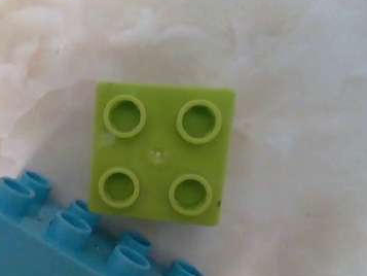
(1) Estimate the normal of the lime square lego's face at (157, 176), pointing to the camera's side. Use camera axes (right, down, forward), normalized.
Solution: [0.04, -0.02, -1.00]
